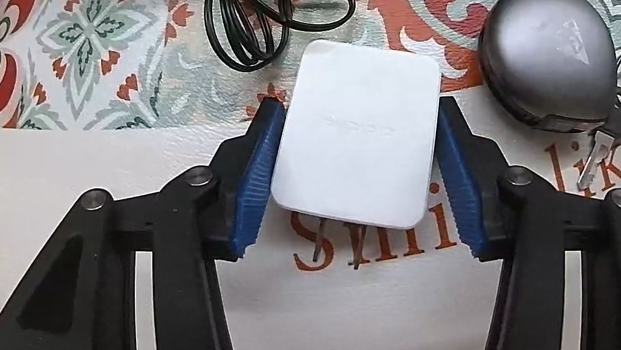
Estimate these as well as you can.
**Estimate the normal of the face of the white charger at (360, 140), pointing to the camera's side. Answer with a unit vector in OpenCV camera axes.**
[-0.09, -0.08, -0.99]

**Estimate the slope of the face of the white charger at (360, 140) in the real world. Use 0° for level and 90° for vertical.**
2°.

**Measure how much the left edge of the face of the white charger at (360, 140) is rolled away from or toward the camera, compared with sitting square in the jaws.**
1° toward.

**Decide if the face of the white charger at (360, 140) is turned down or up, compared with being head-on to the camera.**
Up.

